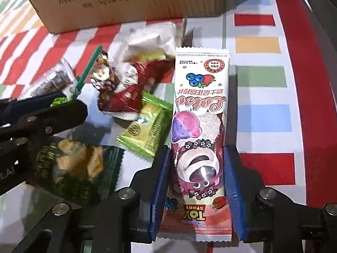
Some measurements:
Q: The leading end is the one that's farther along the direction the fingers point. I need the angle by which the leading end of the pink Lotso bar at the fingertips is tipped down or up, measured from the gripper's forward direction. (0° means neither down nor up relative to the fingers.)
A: 45 degrees up
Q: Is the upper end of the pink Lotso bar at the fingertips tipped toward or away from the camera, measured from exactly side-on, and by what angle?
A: 20 degrees away
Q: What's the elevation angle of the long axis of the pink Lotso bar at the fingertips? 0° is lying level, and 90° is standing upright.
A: 4 degrees
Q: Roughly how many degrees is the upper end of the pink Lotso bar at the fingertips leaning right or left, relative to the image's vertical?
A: 2 degrees right
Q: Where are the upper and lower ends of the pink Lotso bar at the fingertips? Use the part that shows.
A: (201, 48) and (193, 240)
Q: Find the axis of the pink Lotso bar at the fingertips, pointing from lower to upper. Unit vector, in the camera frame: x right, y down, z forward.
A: (0.10, -0.93, 0.35)
